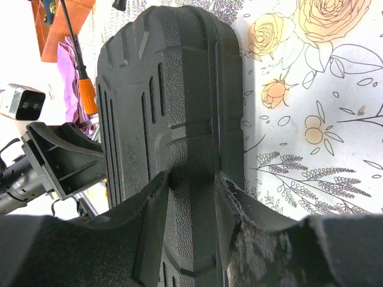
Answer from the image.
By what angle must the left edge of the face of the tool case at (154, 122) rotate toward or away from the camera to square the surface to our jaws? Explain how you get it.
Normal (right, down, forward): (-0.77, 0.12, -0.63)
Line between the fingertips: (1.00, 0.00, -0.02)
Result: Turn it 49° toward the camera
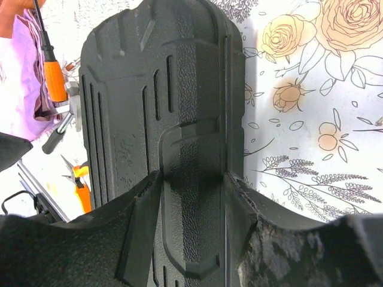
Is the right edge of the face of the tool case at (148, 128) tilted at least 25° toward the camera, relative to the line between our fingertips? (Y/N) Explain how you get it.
Normal (right, down, forward): (-0.67, 0.14, -0.73)
Line between the fingertips: (1.00, 0.00, -0.02)
Result: Y
